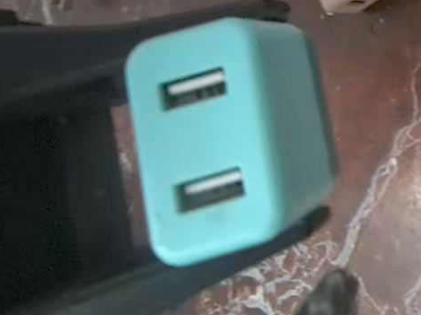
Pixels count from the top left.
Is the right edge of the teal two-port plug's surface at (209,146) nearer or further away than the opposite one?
Nearer
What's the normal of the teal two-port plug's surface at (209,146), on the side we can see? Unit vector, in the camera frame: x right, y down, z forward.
x=-0.39, y=0.12, z=-0.91
